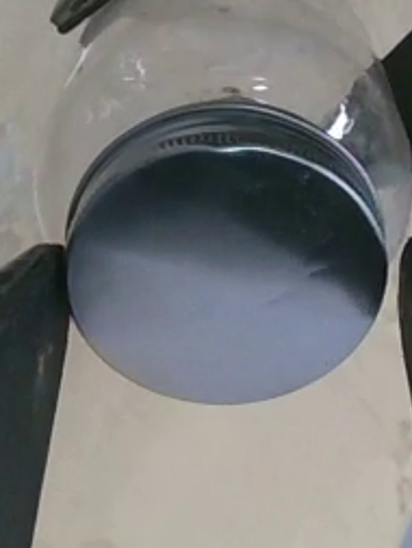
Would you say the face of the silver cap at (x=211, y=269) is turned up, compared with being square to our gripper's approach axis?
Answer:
Yes
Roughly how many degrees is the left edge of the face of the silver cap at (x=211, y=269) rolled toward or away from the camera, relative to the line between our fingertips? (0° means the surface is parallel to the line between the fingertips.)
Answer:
3 degrees toward
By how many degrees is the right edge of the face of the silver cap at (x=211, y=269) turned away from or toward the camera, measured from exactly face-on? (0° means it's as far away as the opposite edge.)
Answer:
1 degree away
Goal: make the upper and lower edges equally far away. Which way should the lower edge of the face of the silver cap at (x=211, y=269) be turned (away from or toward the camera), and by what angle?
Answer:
Turn it 36 degrees toward the camera
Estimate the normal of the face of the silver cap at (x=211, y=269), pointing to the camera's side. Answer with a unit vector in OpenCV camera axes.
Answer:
[0.01, 0.59, -0.80]
